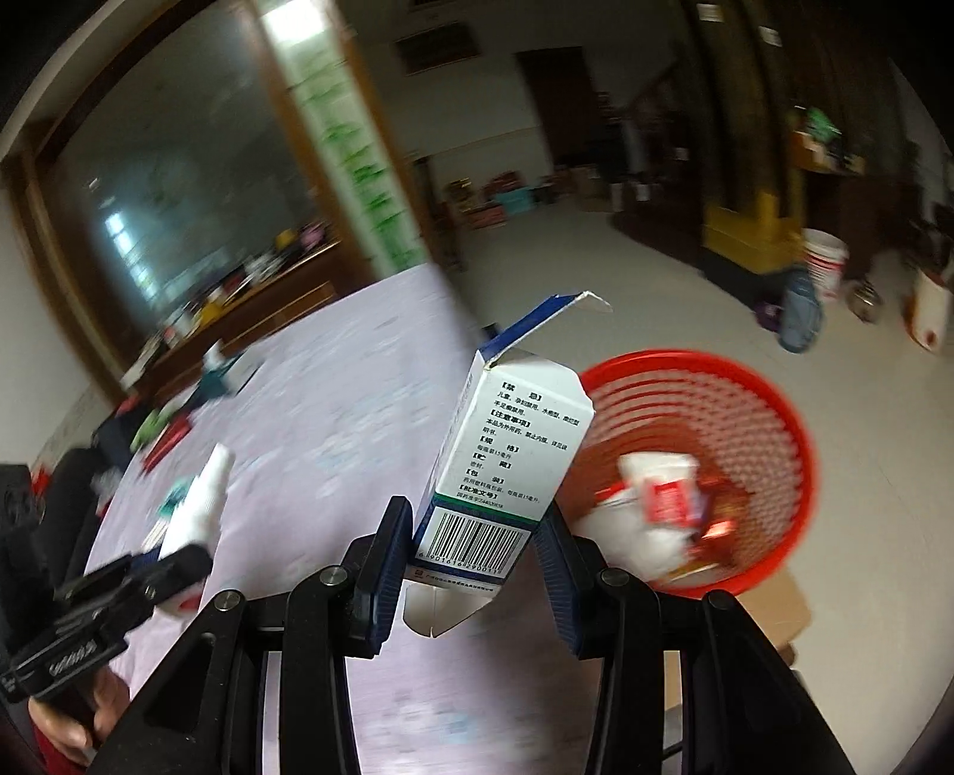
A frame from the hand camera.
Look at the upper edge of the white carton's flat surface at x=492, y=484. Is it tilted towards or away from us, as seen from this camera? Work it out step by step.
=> Normal (right, down, forward): (0.06, 0.23, -0.97)
Result: Towards.
